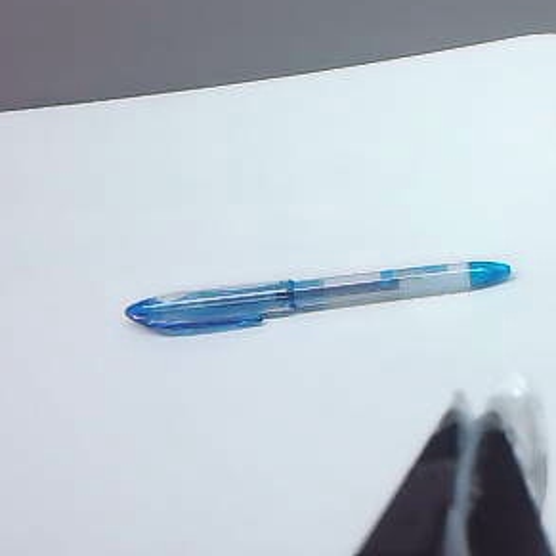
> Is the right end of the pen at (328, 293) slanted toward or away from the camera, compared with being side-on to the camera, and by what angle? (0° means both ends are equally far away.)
13 degrees toward
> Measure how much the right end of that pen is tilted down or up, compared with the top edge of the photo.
8 degrees up
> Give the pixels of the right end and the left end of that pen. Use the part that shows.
(509, 269) and (125, 320)
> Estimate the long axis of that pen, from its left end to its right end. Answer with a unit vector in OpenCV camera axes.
(0.96, -0.10, -0.26)
